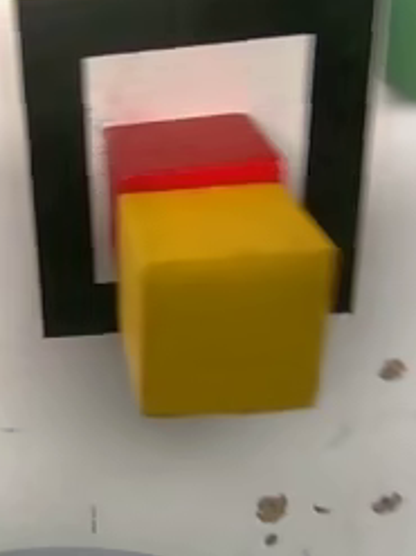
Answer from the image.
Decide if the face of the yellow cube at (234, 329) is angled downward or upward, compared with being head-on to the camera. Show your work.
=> Normal (right, down, forward): x=0.22, y=0.44, z=-0.87
Result: Down.
